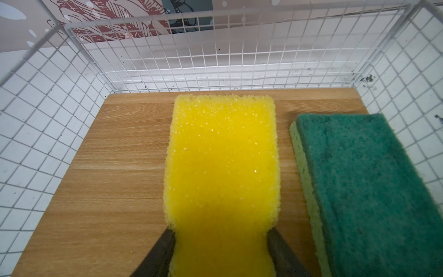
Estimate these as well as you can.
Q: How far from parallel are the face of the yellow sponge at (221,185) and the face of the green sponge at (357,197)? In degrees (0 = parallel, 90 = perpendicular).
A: 13 degrees
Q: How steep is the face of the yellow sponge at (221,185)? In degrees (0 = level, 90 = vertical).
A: 14 degrees
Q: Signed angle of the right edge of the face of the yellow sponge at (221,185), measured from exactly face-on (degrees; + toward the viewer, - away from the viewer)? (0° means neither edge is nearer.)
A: 3
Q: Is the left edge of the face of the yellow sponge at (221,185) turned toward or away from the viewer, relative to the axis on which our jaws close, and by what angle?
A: away from the viewer by 3 degrees
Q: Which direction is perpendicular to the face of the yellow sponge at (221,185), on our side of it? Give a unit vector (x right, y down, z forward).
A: [-0.05, -0.30, -0.95]
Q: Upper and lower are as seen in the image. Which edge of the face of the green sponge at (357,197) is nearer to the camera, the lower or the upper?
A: the lower edge
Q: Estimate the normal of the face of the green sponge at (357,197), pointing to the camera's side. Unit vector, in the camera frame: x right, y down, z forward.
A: [-0.06, -0.51, -0.86]
